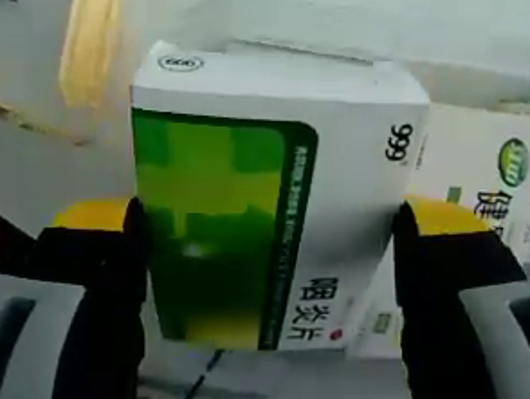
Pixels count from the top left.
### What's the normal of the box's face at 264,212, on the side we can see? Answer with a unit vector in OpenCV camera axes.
x=0.02, y=0.62, z=-0.79

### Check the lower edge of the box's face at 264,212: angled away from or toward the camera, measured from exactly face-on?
away from the camera

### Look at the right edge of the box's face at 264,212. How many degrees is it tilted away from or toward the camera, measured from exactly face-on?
2° away from the camera

